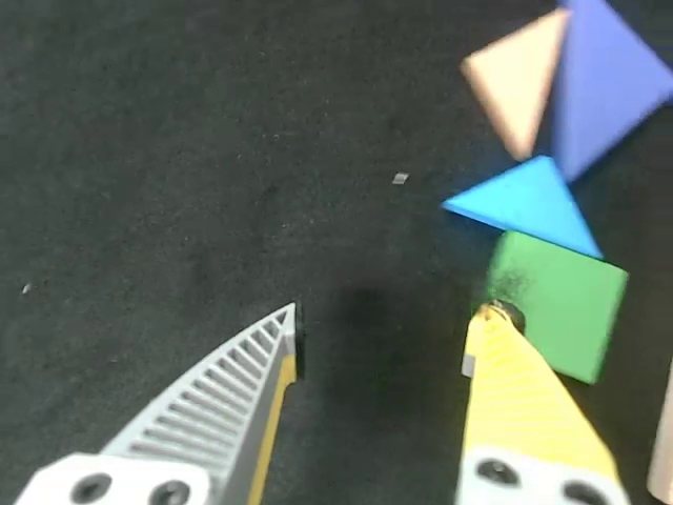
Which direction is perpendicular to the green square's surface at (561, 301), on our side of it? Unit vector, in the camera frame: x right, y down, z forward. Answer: x=0.00, y=-0.04, z=-1.00
